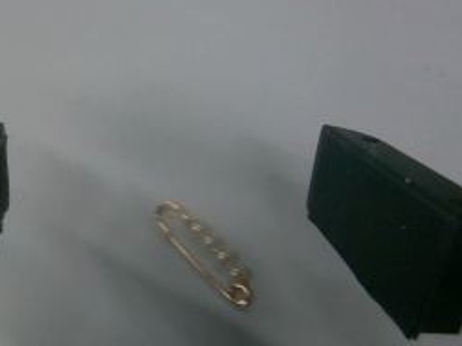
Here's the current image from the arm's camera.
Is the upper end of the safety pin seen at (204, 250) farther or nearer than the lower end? Farther
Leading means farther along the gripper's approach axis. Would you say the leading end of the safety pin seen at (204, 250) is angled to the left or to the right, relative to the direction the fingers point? Left
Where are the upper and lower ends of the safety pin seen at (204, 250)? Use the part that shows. (159, 205) and (253, 301)
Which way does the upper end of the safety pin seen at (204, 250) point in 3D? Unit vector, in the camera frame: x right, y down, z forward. x=-0.73, y=-0.64, z=0.22
